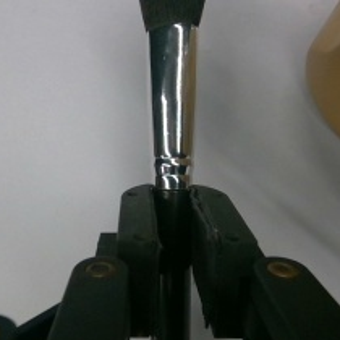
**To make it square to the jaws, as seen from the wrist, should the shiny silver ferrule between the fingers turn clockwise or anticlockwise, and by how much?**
Turn it 1° clockwise

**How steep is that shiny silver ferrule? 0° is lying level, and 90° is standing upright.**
14°

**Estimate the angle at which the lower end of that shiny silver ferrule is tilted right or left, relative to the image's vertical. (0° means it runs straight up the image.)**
0°

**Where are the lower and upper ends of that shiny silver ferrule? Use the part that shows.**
(x=173, y=188) and (x=172, y=24)

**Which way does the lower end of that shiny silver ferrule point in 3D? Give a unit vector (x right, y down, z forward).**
(0.01, 1.00, 0.07)

